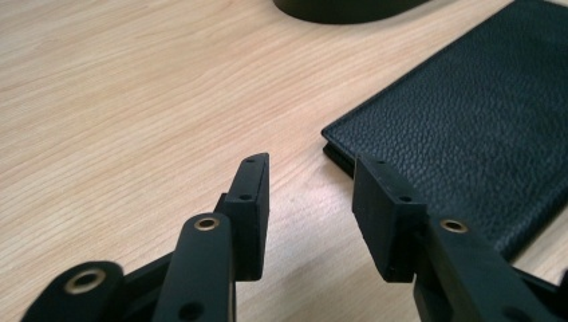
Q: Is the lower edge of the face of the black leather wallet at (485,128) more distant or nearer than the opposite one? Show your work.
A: Normal (right, down, forward): x=-0.12, y=-0.58, z=-0.80
Result: Nearer.
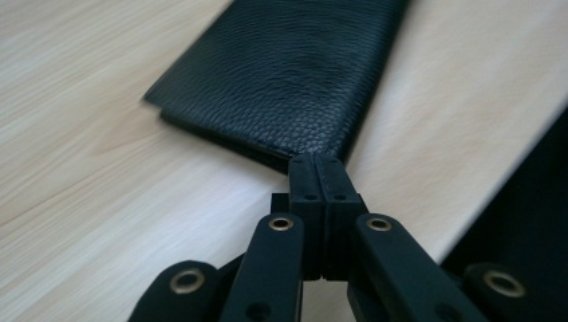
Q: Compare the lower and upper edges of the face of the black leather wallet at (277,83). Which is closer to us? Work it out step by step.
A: Normal (right, down, forward): x=-0.07, y=-0.50, z=-0.87
Result: Lower.
